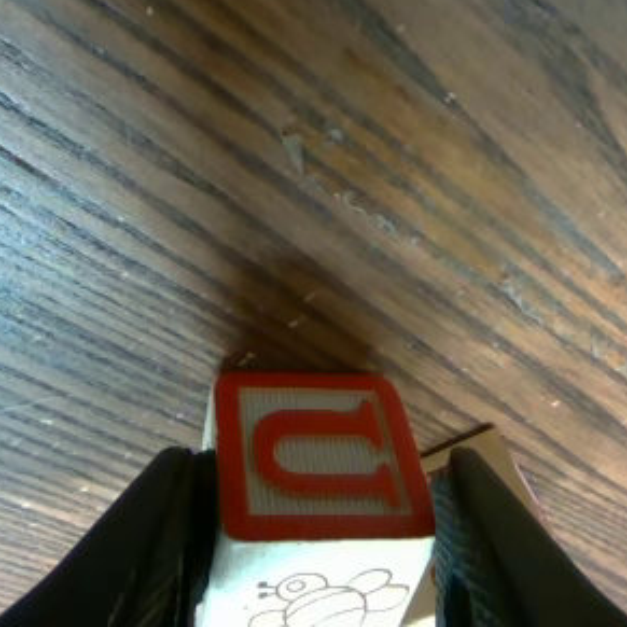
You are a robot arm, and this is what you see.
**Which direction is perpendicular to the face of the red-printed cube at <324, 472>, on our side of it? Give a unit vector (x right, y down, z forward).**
(0.19, -0.73, -0.65)

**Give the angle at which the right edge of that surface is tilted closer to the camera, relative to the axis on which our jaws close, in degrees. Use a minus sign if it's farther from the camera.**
-10

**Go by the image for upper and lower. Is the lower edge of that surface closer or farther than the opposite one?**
closer

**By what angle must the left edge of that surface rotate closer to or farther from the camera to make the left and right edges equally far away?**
turn it 14° farther from the camera

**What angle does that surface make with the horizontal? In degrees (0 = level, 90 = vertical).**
88°

